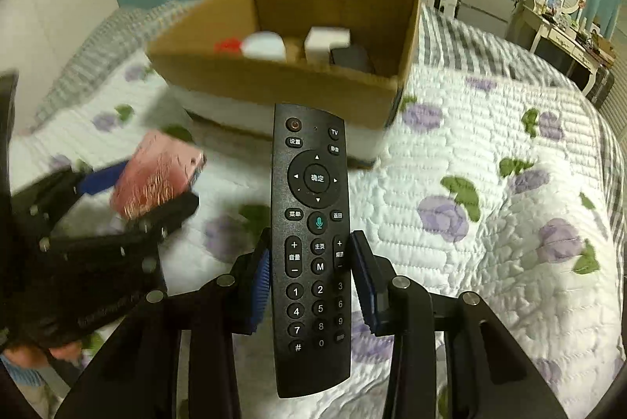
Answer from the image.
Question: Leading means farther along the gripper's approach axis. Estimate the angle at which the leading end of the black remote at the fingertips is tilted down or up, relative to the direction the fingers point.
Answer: up by 60 degrees

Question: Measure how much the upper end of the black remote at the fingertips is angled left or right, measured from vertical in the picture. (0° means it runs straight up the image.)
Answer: 0 degrees

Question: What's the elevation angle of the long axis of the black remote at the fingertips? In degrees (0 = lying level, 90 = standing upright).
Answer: 16 degrees

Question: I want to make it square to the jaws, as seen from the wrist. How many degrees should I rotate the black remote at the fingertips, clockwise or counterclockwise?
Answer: 0 degrees

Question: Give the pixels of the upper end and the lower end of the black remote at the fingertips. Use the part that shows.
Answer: (x=310, y=103) and (x=311, y=398)

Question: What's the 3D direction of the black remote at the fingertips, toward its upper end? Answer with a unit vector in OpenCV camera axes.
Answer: [0.00, -0.99, 0.12]

